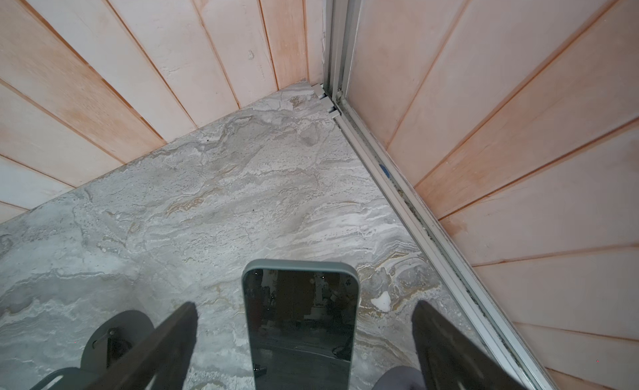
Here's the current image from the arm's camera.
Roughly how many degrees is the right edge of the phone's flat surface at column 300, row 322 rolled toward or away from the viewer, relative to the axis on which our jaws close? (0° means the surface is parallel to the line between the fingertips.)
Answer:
toward by 4 degrees
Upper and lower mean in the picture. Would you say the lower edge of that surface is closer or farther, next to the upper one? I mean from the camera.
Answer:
farther
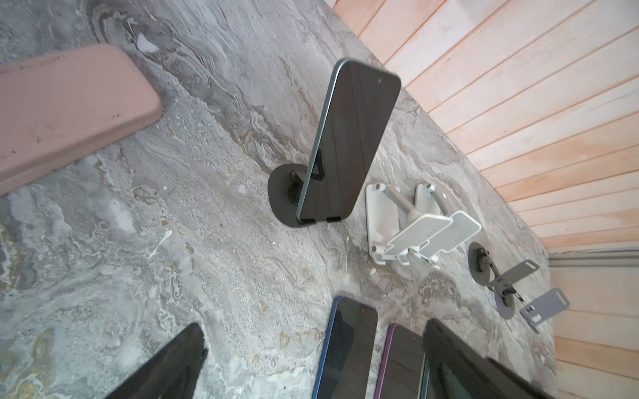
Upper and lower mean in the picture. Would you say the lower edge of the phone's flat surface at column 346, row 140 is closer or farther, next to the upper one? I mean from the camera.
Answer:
farther
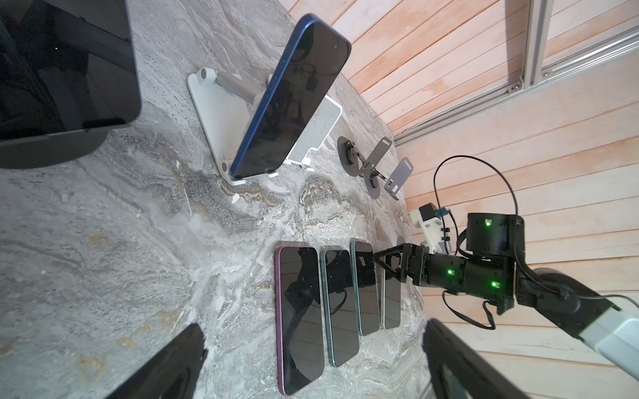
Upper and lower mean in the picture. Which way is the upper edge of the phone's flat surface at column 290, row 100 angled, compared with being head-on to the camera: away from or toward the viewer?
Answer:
toward
